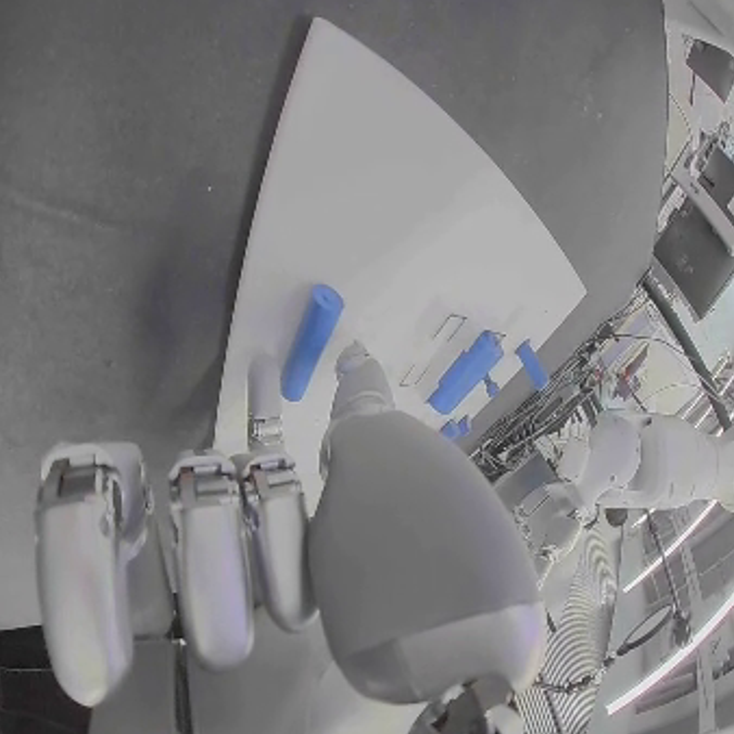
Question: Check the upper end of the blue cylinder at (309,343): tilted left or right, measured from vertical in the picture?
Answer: Right

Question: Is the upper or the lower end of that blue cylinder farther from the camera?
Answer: The lower end

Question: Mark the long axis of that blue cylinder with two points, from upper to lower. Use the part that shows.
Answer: (332,289) and (287,399)

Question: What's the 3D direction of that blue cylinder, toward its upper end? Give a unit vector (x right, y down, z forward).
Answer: [0.48, -0.65, -0.59]

